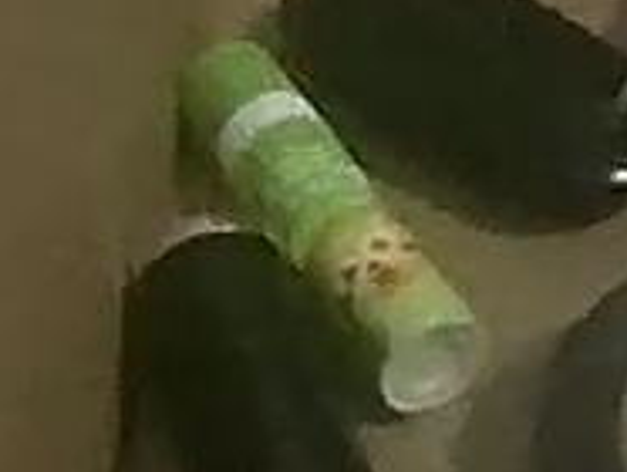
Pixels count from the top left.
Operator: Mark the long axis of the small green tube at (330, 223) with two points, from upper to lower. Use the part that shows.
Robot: (198, 52) and (463, 394)
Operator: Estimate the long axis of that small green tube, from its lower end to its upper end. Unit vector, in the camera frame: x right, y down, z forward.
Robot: x=-0.49, y=-0.63, z=0.60
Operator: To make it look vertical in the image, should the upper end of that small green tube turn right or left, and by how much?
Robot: turn it 38° right
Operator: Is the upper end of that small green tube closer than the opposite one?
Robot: no
